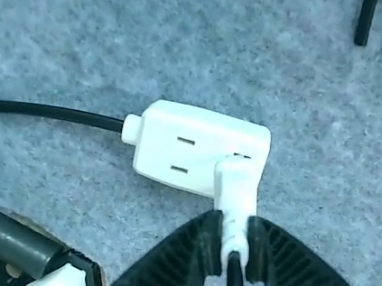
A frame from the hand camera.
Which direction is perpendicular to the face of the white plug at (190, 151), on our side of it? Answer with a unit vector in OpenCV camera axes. (-0.22, 0.27, -0.94)
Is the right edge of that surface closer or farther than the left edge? Closer
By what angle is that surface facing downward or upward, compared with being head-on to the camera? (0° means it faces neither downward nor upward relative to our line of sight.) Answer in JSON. {"direction": "down", "degrees": 17}
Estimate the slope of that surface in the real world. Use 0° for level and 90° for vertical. 2°
